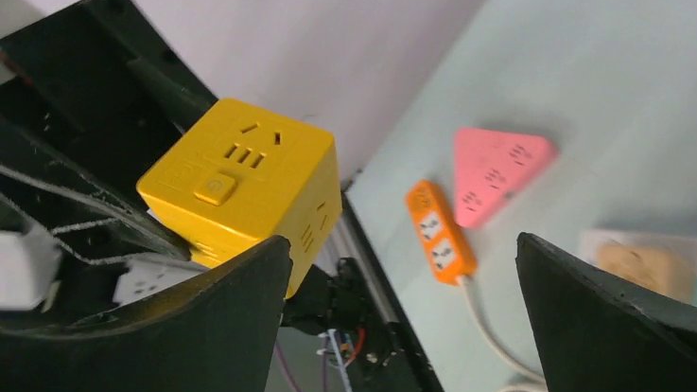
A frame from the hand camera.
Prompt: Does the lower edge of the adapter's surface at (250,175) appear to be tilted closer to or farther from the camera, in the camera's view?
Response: closer

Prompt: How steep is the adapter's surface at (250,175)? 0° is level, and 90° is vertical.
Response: 50 degrees

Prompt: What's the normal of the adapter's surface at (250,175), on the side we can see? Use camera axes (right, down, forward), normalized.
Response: x=-0.04, y=-0.54, z=-0.84

